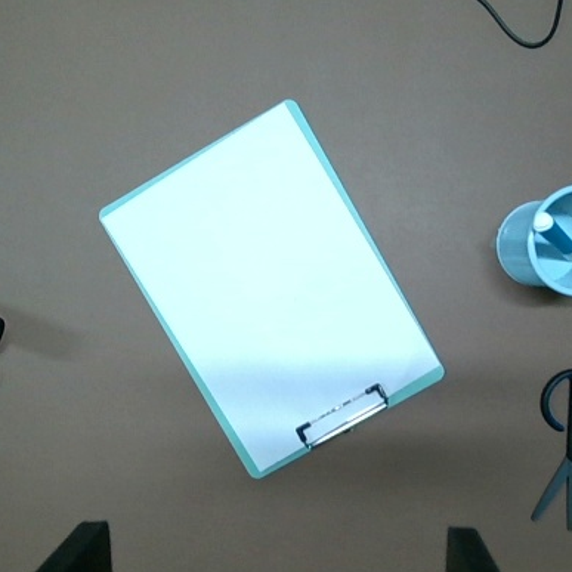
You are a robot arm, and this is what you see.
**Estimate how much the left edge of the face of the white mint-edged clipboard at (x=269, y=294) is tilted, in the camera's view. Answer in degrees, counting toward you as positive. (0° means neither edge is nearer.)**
-7

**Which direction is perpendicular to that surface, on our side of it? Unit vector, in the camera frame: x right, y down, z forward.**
x=-0.09, y=0.00, z=-1.00

